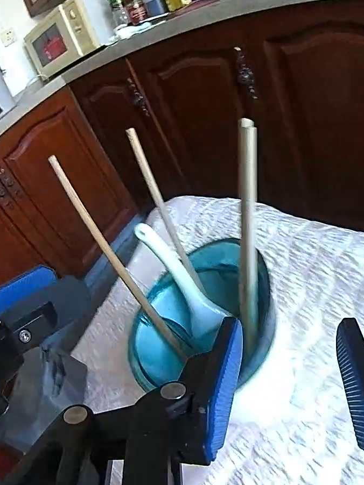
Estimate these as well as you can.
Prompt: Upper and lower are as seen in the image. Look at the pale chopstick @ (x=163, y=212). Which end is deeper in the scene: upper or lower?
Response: Lower

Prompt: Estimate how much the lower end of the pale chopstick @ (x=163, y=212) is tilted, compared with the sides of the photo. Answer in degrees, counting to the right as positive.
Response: 24

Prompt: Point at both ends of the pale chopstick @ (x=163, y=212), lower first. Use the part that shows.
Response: (x=202, y=294) and (x=129, y=128)

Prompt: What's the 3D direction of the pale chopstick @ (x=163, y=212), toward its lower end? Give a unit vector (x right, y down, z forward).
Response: x=0.41, y=0.87, z=0.27

